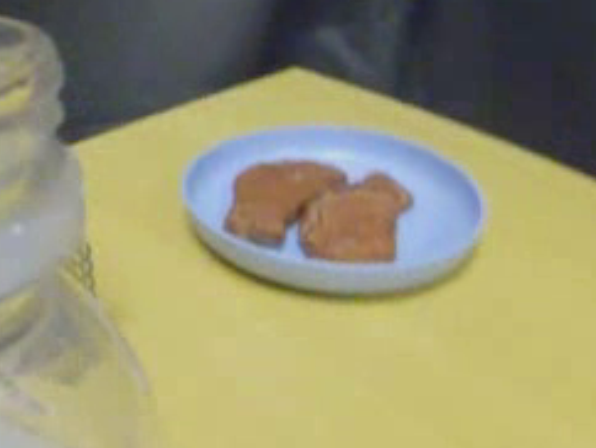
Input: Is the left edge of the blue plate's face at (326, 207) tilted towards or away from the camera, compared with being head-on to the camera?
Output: towards
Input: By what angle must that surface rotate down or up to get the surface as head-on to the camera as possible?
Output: turn it down by 60°
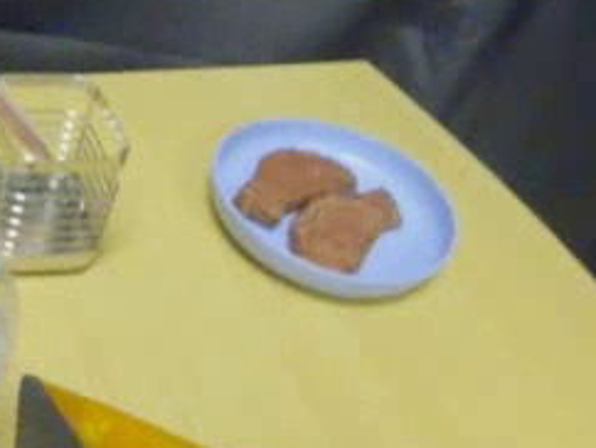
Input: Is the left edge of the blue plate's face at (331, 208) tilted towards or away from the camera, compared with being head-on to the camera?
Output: towards
